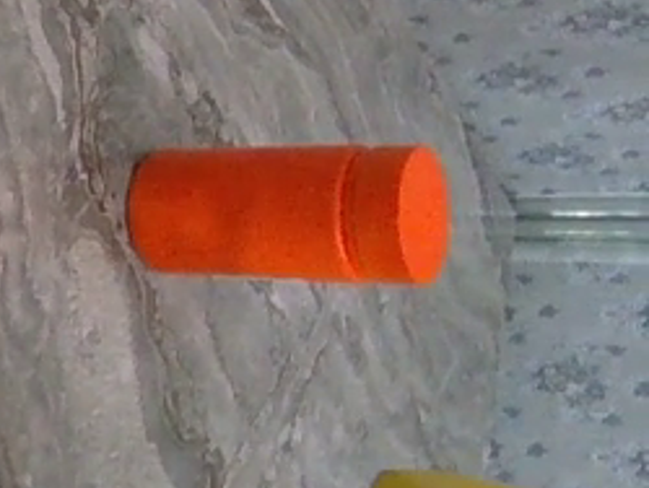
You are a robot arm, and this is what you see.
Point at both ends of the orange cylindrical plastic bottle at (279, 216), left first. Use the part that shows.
(128, 212) and (447, 220)
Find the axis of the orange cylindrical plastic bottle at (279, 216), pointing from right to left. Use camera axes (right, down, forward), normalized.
[-0.92, -0.03, 0.40]
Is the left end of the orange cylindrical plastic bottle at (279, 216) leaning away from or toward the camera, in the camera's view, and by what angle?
26 deg away from the camera
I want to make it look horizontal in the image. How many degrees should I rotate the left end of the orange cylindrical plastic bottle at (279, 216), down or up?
Turn it 1 deg down
